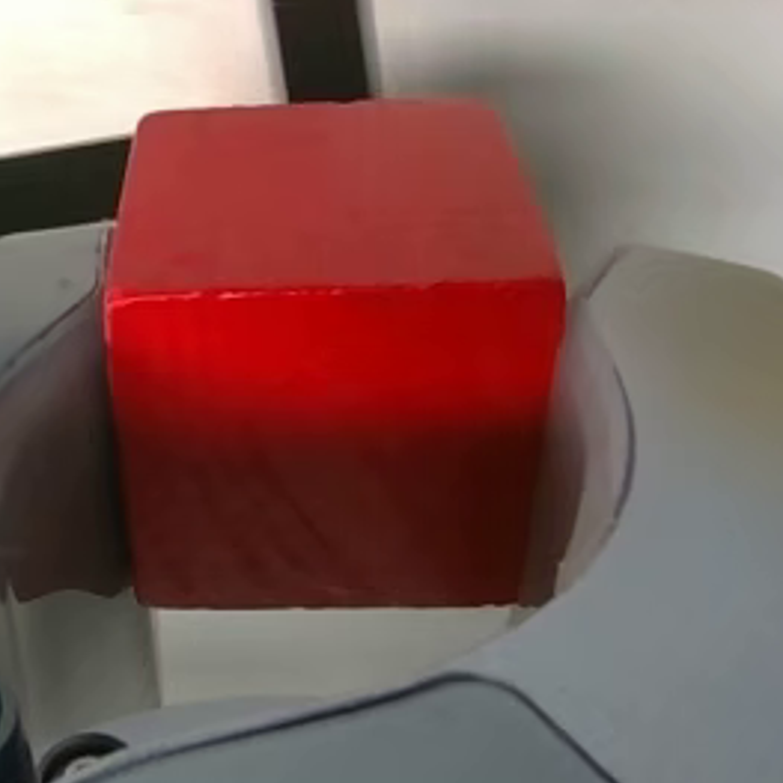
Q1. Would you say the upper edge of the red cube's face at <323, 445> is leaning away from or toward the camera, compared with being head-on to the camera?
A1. toward

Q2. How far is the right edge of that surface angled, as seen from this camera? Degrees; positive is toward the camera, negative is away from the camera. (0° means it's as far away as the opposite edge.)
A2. -2

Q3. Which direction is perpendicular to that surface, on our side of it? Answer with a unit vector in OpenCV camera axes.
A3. [0.09, 0.53, -0.85]

